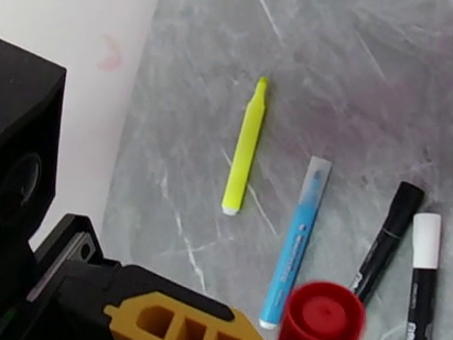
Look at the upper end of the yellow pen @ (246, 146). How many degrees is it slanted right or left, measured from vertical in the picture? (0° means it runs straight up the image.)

right by 15°

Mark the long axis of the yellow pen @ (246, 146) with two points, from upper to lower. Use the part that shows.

(264, 77) and (228, 215)

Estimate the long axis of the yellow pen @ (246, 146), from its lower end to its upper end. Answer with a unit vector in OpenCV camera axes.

(0.25, -0.97, -0.03)

